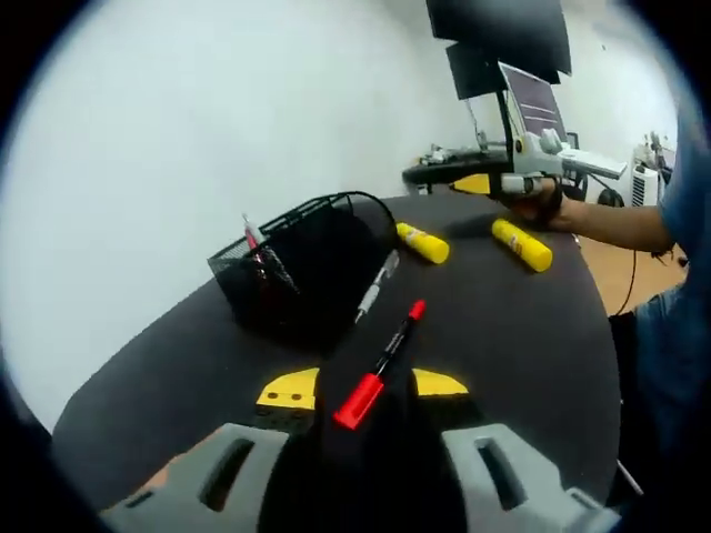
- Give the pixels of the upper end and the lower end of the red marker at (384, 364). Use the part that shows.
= (421, 299) and (342, 425)
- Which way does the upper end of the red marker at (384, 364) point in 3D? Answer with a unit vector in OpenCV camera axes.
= (0.52, -0.47, 0.71)
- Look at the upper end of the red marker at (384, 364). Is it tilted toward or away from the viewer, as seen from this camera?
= Away.
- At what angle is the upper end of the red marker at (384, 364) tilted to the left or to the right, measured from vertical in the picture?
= 32 deg right.
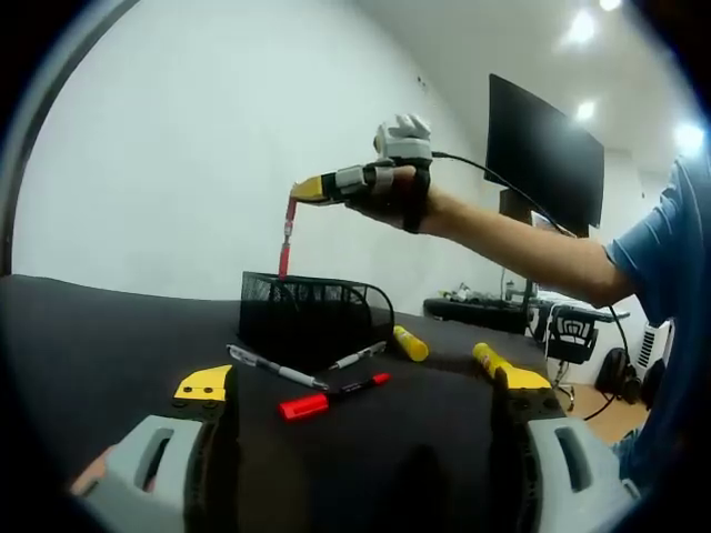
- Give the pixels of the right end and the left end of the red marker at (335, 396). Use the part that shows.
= (389, 374) and (280, 414)
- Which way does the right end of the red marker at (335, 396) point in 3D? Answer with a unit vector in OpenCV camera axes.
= (0.63, 0.12, 0.76)
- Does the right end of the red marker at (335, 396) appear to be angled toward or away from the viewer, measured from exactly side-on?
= Away.
